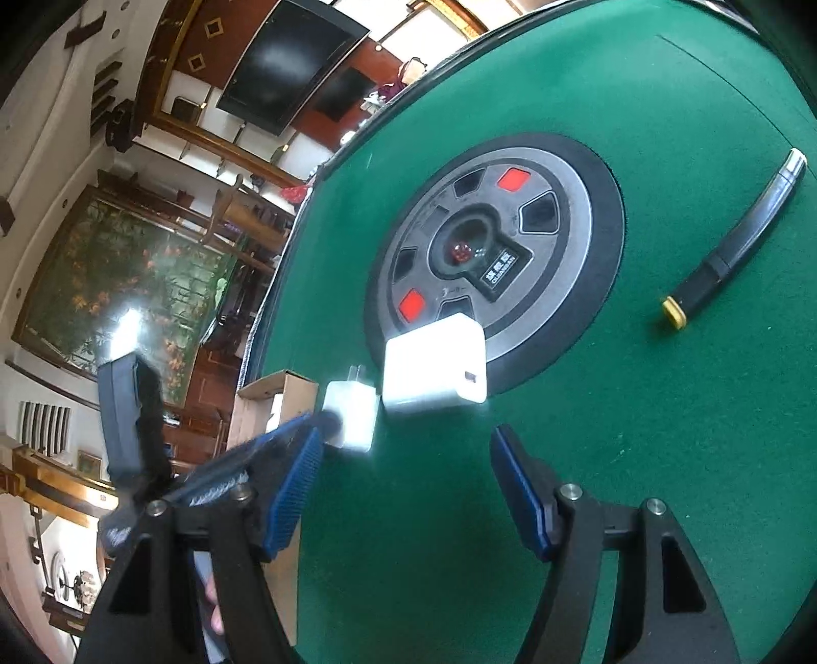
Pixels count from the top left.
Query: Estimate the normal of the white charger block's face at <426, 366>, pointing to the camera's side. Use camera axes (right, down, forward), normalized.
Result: [-0.69, -0.34, -0.64]
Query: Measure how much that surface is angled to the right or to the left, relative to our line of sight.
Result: 42 degrees to the left
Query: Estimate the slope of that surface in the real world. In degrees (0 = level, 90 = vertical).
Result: 2 degrees
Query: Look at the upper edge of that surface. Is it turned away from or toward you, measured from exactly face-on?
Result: away from me
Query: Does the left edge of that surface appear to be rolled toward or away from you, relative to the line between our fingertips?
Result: away from me
